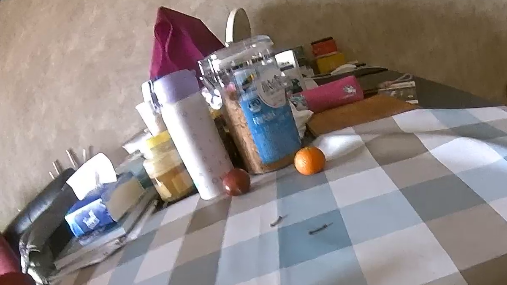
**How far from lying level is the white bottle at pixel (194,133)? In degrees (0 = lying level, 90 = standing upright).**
87 deg.

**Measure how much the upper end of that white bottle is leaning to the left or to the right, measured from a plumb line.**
Right by 2 deg.

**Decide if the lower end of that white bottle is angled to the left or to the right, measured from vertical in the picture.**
Right.

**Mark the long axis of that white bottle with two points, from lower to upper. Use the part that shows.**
(220,194) and (171,72)

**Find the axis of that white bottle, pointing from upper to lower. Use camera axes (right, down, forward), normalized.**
(0.35, 0.91, 0.20)

